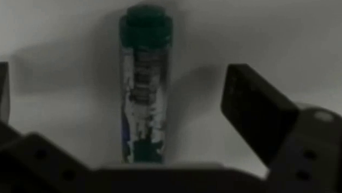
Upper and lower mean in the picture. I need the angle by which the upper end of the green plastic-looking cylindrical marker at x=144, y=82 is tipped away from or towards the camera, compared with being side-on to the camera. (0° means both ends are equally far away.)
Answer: 28 degrees towards.
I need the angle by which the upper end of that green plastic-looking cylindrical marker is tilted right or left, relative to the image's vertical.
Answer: 1 degree right.
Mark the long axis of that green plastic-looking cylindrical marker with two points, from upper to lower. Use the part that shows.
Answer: x=146, y=4 and x=142, y=164
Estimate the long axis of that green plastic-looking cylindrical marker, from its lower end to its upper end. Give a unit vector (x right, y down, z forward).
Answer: [0.06, -0.88, -0.48]
